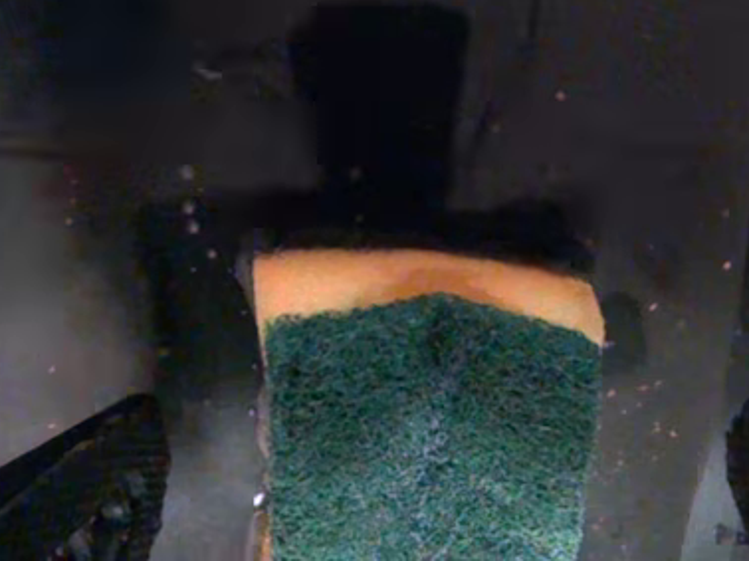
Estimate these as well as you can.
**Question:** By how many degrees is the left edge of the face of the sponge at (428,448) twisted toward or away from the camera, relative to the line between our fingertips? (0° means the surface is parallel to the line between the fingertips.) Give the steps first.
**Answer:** Normal (right, down, forward): (0.07, 0.23, -0.97)
Line between the fingertips: (0.99, 0.02, -0.11)
Result: Toward by 10°

